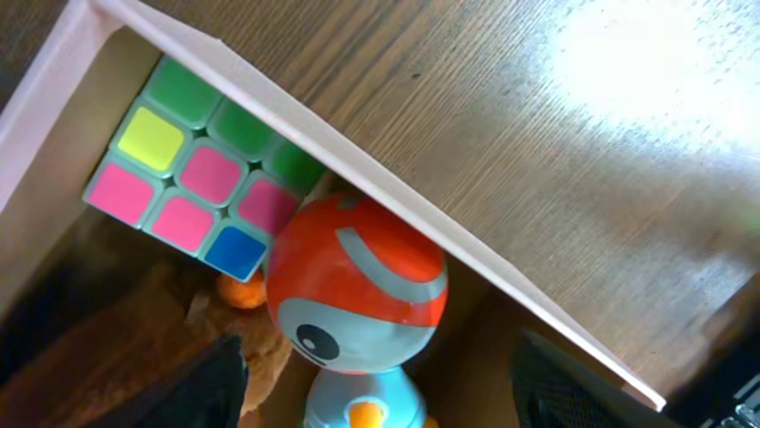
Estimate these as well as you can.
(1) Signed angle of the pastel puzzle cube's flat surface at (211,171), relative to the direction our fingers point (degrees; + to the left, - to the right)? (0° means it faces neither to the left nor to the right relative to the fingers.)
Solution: -9
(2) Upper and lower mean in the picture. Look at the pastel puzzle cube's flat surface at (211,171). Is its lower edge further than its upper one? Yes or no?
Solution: Yes.
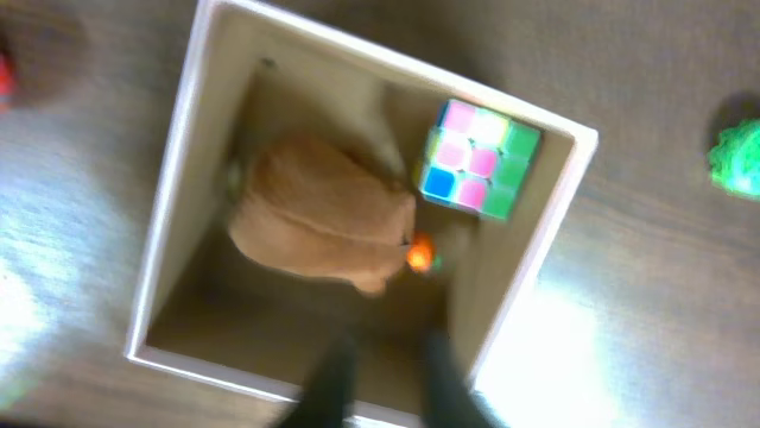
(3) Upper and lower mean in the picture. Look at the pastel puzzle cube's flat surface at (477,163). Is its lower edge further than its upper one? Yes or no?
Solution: Yes.
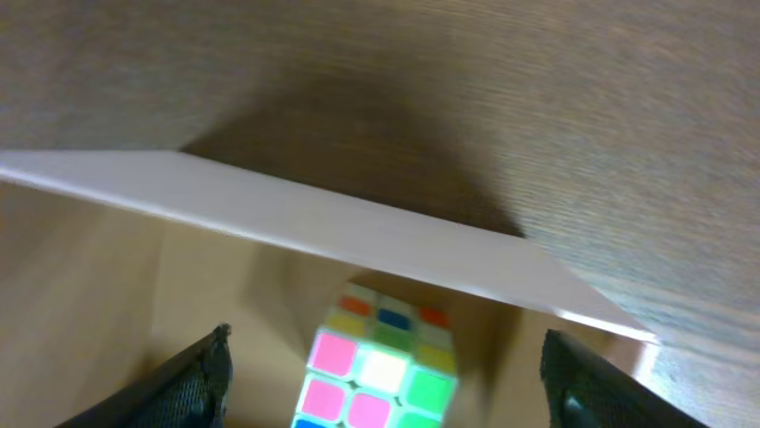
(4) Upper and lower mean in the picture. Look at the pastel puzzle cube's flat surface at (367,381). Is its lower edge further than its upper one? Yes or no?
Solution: Yes.
